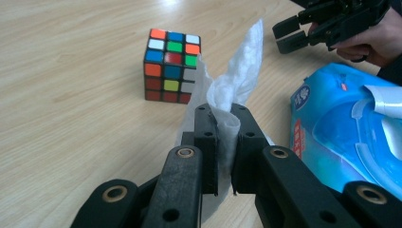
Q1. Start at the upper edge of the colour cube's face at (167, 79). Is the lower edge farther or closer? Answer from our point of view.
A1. Farther

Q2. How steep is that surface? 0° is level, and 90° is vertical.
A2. 89°

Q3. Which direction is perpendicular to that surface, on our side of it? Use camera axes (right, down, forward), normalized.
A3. [0.03, 0.79, -0.61]

